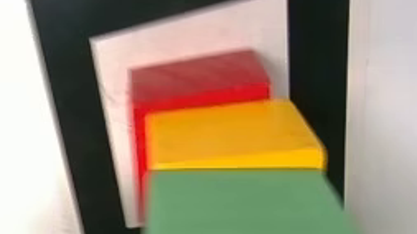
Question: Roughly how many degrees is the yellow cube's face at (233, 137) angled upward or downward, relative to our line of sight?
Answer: 70° upward

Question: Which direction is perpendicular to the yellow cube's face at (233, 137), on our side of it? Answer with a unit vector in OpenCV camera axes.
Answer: [-0.02, -0.95, -0.31]

